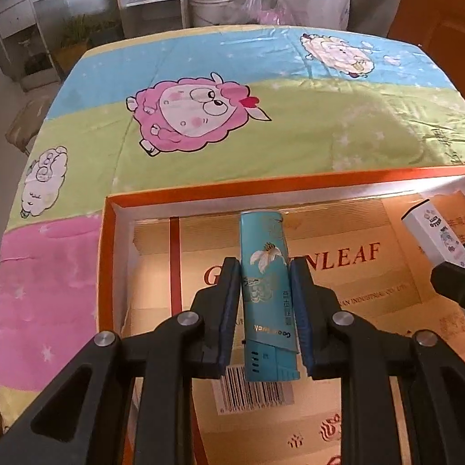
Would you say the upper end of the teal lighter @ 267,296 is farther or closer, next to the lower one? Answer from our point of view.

farther

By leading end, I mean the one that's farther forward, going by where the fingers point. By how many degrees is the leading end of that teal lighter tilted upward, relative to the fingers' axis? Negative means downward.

39

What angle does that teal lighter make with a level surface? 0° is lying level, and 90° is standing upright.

3 deg

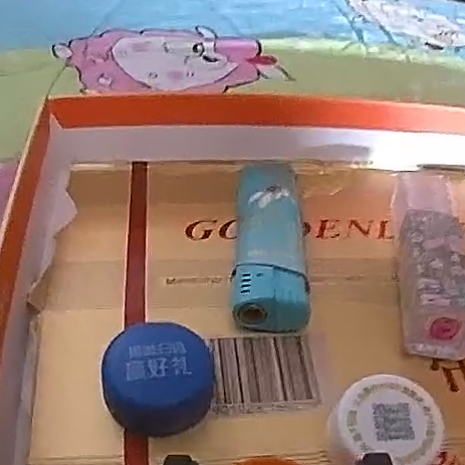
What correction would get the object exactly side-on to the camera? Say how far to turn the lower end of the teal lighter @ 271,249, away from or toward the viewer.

turn it away from the viewer by 52 deg

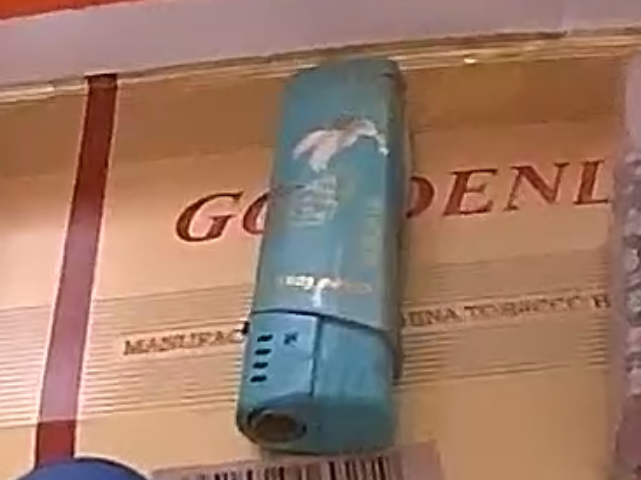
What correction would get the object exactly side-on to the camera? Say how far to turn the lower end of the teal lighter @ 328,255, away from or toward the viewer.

turn it away from the viewer by 47 deg

